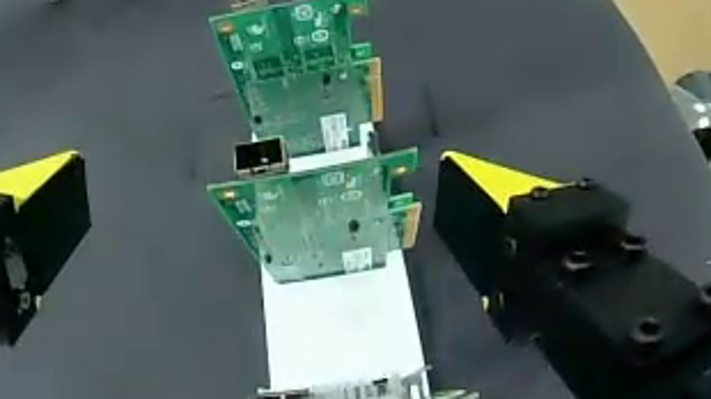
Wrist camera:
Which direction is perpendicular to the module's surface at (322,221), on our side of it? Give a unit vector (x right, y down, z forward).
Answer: [0.18, 0.90, -0.40]
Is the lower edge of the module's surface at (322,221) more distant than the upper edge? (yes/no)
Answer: yes
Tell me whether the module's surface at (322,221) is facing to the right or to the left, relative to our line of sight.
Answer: right
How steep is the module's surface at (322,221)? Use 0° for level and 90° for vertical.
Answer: 89 deg
